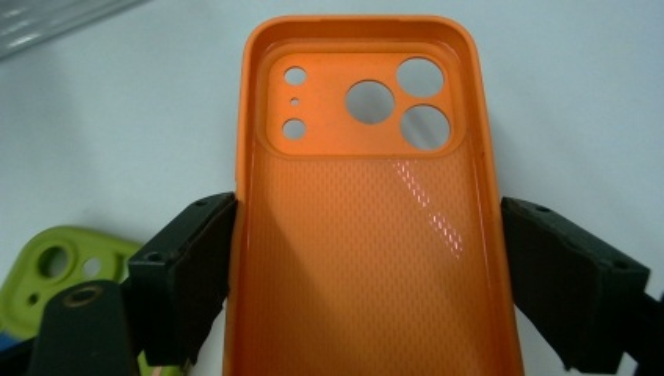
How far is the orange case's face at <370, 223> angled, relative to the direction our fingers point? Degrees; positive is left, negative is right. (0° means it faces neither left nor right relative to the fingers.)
0
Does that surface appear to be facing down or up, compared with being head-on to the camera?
up
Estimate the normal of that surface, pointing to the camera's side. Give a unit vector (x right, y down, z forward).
[0.01, -0.27, -0.96]
